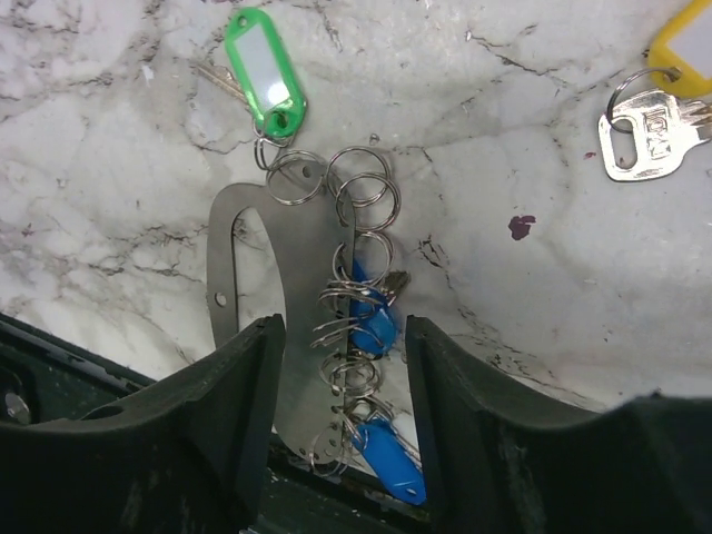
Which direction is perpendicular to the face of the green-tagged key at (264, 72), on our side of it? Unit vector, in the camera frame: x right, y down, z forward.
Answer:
[-0.39, 0.28, -0.88]
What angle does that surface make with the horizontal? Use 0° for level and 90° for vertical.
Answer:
4 deg
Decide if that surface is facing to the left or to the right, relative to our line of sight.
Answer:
to the left
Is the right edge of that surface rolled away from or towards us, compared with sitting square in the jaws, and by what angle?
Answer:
towards us by 22 deg
